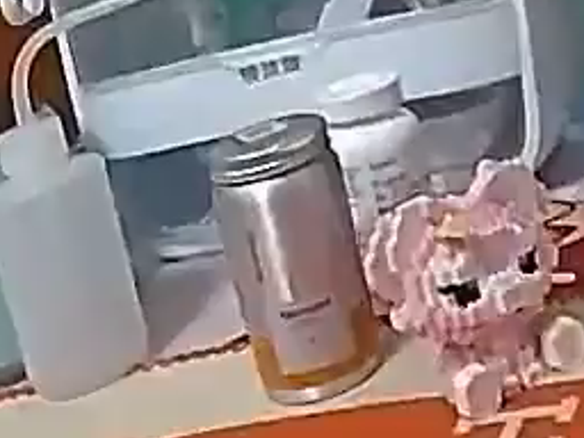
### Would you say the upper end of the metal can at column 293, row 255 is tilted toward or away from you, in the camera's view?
toward

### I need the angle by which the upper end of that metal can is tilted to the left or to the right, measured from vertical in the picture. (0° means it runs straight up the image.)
13 deg left

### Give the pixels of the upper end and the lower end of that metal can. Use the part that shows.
column 265, row 122 and column 325, row 389

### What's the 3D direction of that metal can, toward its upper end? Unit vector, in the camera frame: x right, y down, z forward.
[-0.24, -0.94, -0.23]

